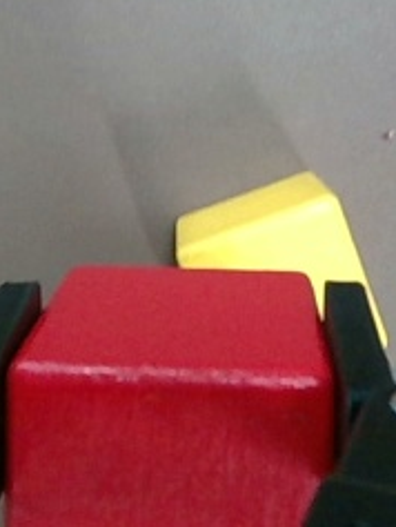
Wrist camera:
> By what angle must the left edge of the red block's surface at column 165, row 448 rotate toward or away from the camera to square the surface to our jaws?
Turn it toward the camera by 1°.
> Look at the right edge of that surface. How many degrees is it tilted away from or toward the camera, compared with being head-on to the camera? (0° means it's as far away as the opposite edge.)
Toward by 6°.
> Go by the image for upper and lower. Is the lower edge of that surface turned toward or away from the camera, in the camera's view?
Away.
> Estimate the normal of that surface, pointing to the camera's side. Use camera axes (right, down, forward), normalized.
[-0.07, 0.28, -0.96]
